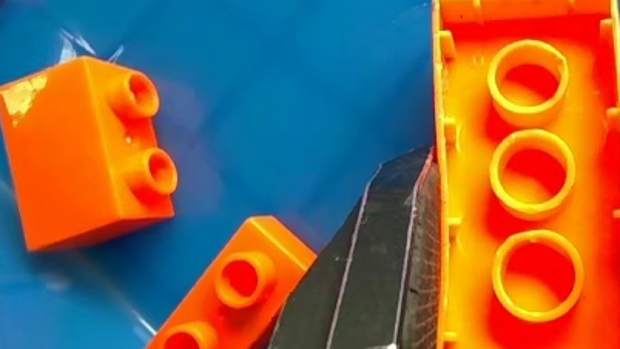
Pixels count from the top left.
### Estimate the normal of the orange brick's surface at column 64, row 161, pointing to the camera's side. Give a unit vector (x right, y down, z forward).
x=-0.37, y=-0.05, z=-0.93

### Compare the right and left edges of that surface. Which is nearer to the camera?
The right edge.

